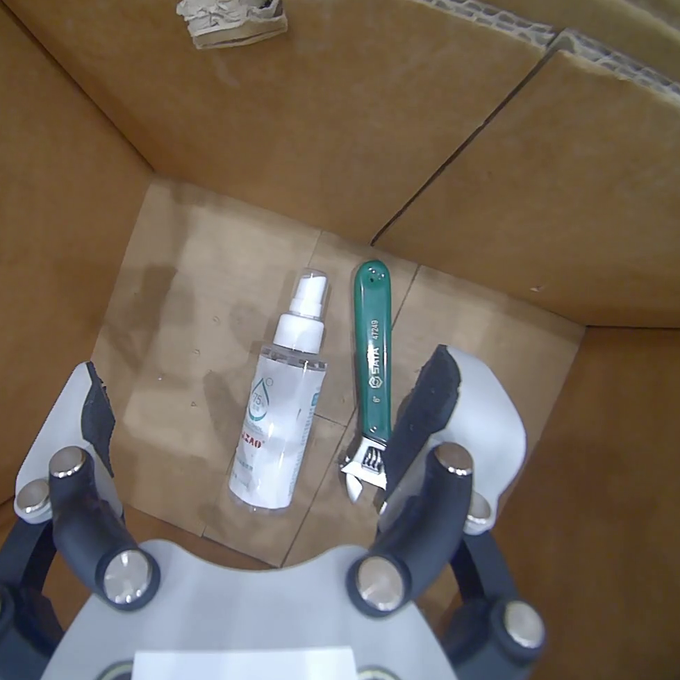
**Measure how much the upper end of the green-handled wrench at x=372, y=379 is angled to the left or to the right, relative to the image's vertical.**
to the right by 1 deg

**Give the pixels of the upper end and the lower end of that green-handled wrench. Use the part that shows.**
x=372, y=260 and x=370, y=503

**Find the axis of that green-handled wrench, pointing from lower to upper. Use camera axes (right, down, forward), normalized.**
x=-0.01, y=-1.00, z=-0.04

